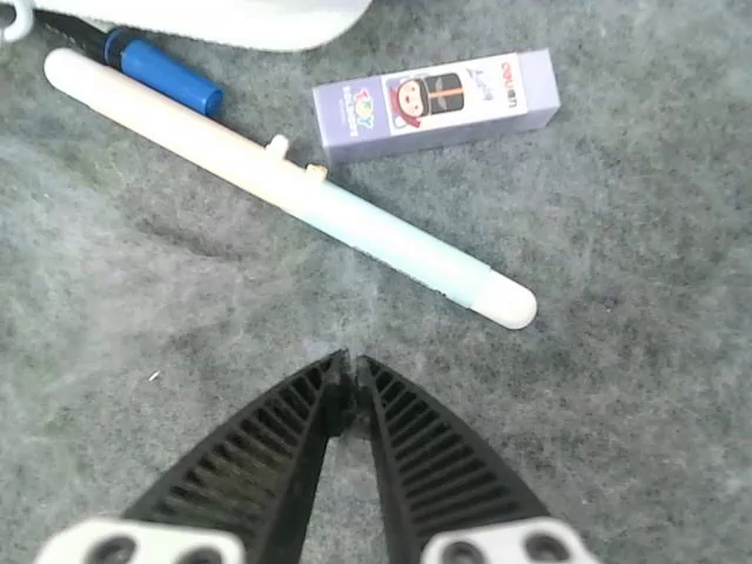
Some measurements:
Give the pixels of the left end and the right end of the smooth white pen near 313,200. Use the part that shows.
45,61 and 534,315
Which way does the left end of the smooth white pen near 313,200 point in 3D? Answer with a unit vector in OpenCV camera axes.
[-0.88, -0.47, 0.10]
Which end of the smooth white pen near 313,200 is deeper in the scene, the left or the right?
Left.
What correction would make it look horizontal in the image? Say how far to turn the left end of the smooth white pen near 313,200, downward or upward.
Turn it down by 28 degrees.
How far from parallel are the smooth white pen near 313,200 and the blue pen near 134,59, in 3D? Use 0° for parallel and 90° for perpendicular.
1 degree.
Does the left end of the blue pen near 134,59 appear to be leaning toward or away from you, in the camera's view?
Away.
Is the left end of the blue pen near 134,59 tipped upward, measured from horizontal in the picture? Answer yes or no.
Yes.
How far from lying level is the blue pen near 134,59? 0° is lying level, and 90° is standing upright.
0 degrees.
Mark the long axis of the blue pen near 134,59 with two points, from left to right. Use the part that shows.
35,11 and 221,103
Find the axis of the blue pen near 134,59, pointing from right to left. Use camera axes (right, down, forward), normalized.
[-0.89, -0.46, 0.09]
